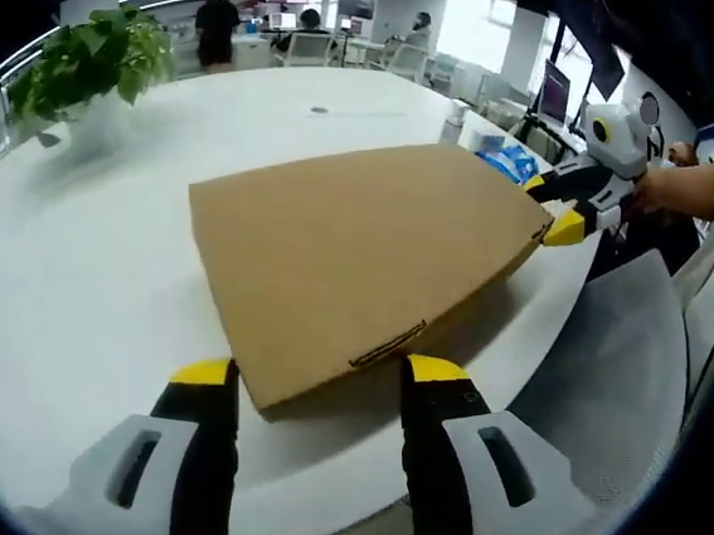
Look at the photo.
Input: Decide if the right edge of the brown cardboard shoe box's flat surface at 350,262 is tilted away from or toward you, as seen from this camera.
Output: Away from me
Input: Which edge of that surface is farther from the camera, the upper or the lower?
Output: The upper edge
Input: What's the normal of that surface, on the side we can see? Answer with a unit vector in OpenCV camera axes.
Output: [0.18, -0.63, -0.76]
